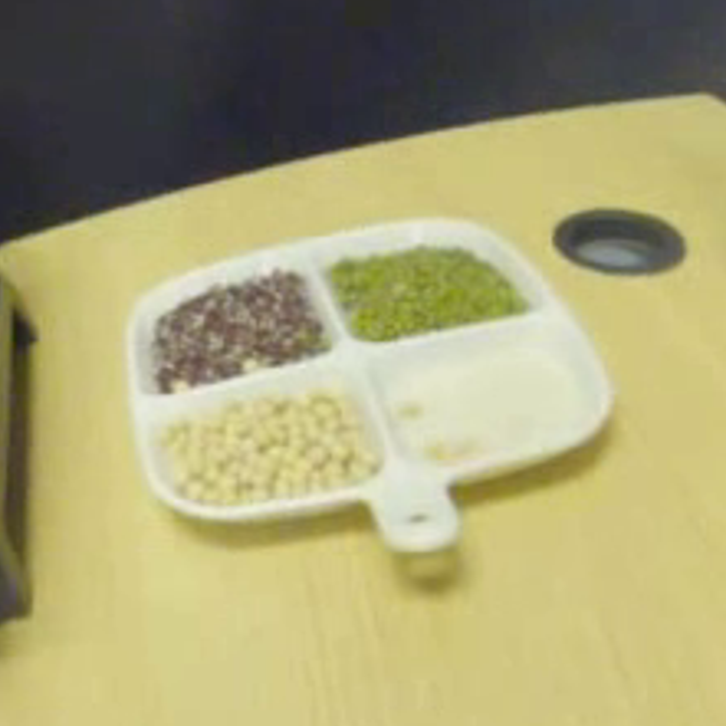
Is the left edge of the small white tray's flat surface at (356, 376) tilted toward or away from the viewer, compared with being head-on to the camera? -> away
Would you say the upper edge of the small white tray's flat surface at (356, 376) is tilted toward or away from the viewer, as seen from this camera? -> away
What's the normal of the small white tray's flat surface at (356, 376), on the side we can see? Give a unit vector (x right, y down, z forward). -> [-0.16, -0.79, -0.59]
